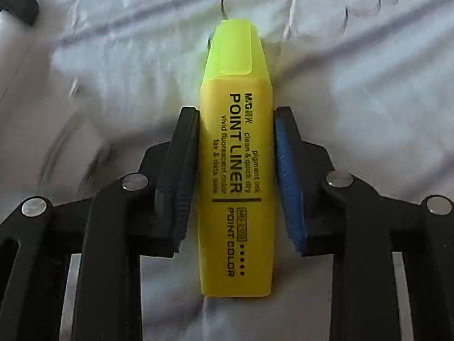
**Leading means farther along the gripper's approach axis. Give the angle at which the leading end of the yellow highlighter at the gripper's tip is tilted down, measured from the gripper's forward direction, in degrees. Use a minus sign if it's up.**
-45

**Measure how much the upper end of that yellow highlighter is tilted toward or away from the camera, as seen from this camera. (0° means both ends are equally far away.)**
Away from the camera by 11 deg

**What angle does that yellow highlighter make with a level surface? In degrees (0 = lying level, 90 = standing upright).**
9 deg

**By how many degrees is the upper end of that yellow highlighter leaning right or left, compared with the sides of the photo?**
Left by 1 deg

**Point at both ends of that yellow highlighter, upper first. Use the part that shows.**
<235, 18> and <238, 298>

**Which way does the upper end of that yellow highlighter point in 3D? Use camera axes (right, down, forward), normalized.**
x=0.00, y=-0.99, z=0.13

